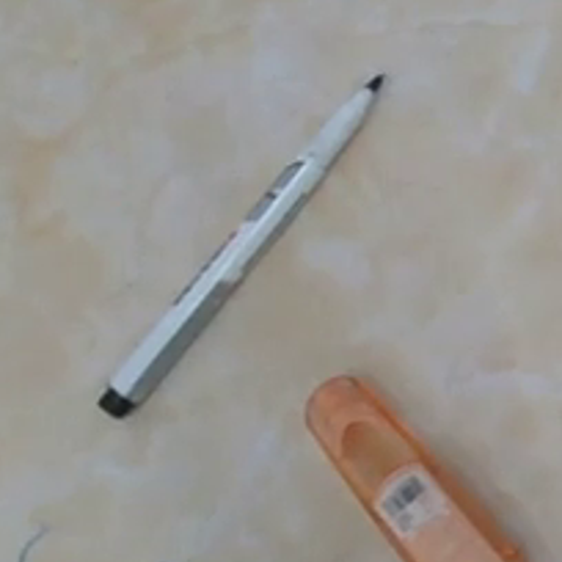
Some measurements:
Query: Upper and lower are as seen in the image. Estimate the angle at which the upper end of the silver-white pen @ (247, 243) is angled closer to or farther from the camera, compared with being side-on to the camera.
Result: Farther from the camera by 1 degree.
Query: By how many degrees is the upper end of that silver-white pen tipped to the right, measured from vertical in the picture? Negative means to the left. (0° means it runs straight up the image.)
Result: 39
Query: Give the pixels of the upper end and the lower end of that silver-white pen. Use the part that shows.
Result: (384, 78) and (109, 412)
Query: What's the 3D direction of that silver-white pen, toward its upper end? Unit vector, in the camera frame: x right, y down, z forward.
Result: [0.62, -0.78, 0.01]
